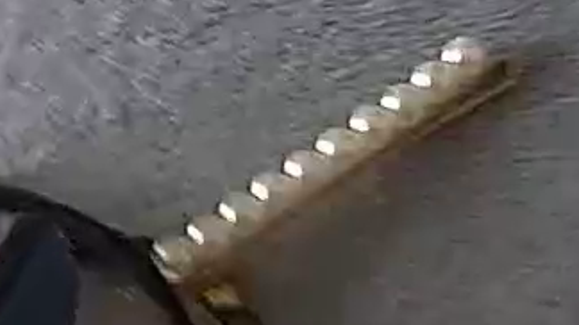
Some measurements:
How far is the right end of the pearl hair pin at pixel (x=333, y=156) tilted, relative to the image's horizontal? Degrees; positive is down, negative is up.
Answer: -33
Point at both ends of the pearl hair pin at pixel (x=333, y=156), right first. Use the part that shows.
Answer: (x=503, y=44) and (x=161, y=265)
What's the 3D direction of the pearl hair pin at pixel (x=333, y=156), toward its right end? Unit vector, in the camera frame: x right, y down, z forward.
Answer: x=0.84, y=-0.54, z=-0.02
